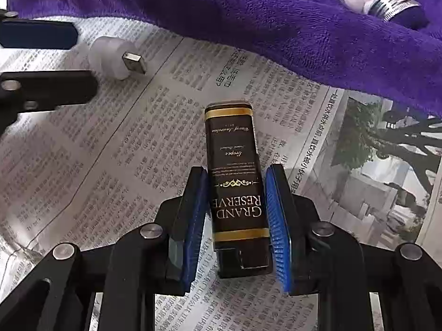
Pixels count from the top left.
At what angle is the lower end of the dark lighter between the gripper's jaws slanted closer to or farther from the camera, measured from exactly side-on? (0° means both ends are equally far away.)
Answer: Closer by 14°.
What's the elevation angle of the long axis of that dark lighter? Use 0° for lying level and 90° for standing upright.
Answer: 0°.
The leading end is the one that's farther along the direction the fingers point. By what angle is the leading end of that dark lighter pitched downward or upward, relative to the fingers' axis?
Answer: Up by 45°.
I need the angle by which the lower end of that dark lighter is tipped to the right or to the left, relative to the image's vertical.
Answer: Right by 5°.
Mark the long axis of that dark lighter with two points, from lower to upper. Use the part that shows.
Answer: (244, 277) and (230, 101)
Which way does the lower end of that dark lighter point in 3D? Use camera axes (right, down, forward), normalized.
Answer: x=0.05, y=0.95, z=-0.30
